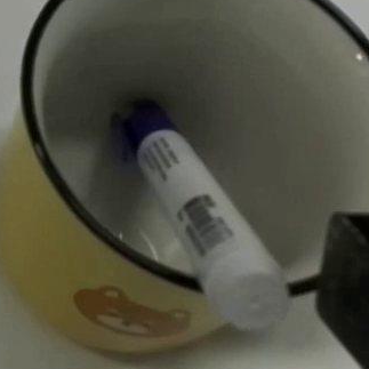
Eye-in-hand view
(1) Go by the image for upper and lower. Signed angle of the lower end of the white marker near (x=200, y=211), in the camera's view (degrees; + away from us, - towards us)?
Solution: -66
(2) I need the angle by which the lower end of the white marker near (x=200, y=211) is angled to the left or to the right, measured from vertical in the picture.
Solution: 32° right
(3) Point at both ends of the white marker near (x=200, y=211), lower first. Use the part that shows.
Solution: (x=272, y=325) and (x=133, y=104)
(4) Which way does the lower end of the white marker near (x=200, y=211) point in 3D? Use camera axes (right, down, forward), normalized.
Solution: [0.21, 0.35, -0.91]
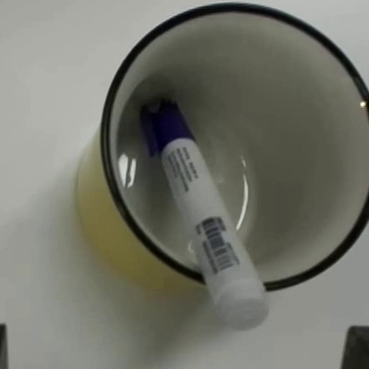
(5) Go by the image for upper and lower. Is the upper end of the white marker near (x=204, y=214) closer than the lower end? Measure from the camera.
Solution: no
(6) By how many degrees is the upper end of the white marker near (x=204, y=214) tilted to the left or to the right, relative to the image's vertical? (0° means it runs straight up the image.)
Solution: 22° left
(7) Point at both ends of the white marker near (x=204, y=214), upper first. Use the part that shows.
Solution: (x=157, y=100) and (x=251, y=328)
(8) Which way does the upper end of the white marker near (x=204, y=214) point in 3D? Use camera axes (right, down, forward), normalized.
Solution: [-0.21, -0.52, 0.83]
